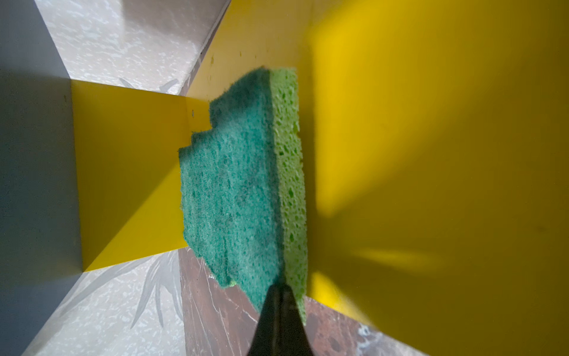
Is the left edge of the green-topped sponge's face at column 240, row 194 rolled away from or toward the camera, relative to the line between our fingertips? away
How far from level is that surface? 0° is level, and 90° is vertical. 2°
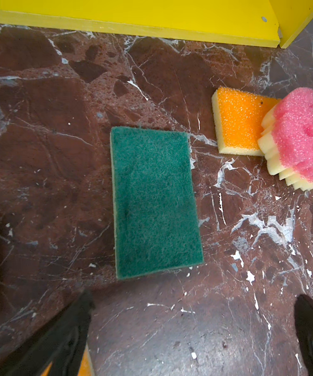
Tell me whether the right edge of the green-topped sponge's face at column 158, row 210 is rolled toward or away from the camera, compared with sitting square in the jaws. away
